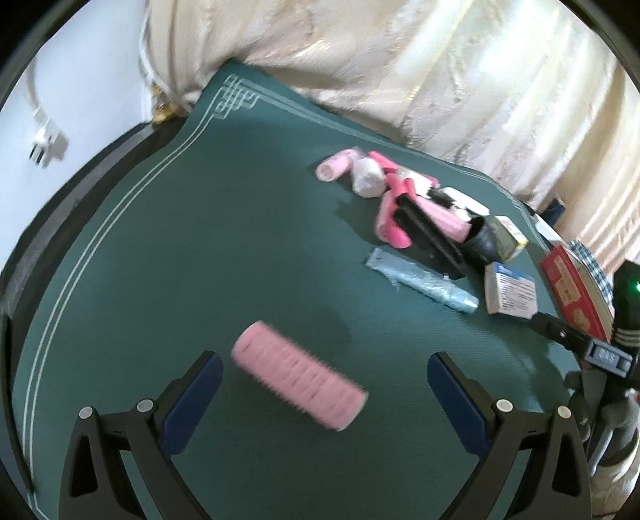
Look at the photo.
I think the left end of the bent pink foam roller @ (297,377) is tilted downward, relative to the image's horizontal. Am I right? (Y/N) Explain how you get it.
Ends: left (242,334); right (356,416)
Result: N
